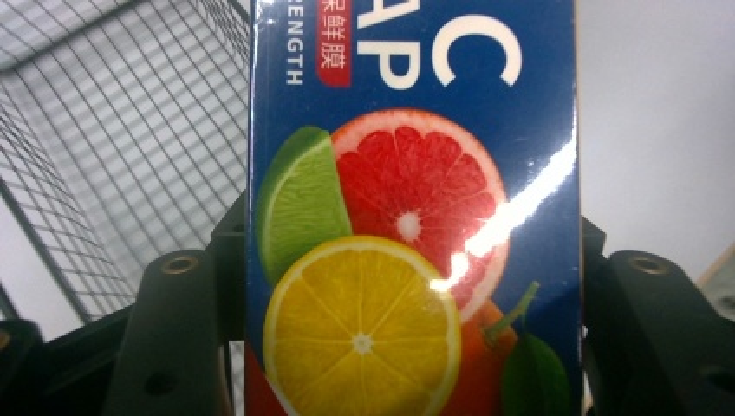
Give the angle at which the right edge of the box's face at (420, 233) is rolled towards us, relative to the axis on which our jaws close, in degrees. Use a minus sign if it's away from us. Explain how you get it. Normal (right, down, forward): (0.01, -0.12, -0.99)
Line between the fingertips: (1.00, 0.00, 0.00)
Result: -1
